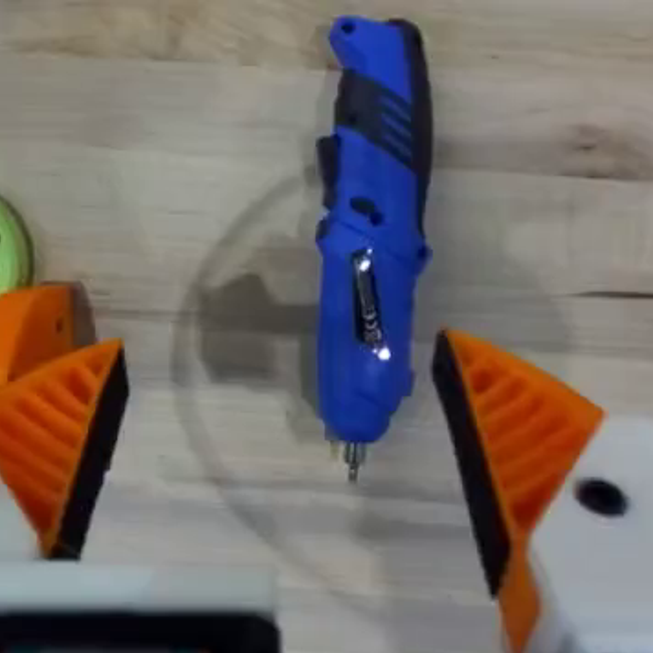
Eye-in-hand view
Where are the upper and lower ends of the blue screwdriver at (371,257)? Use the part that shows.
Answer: (388,16) and (355,481)
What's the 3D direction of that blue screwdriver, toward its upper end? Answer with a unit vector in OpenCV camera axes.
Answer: [0.07, -1.00, -0.07]
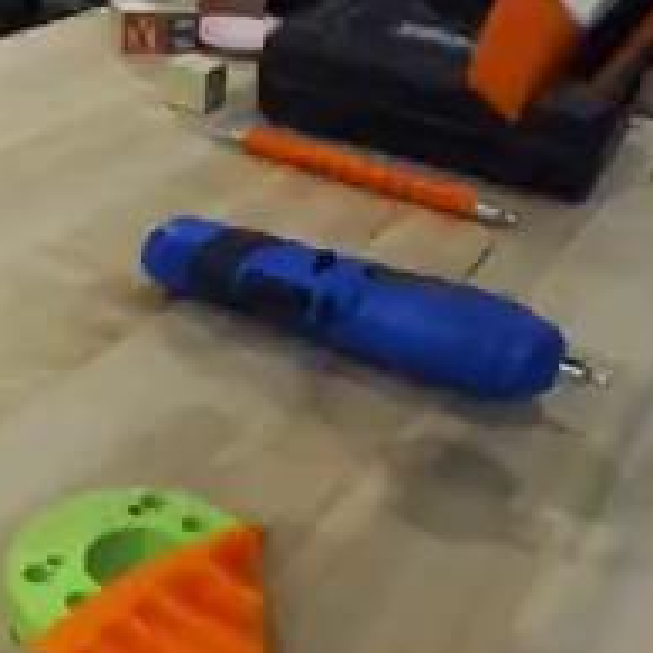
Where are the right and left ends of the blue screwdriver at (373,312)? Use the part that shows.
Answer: (606,383) and (145,243)
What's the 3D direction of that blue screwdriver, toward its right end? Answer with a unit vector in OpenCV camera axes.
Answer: [0.90, 0.28, -0.32]
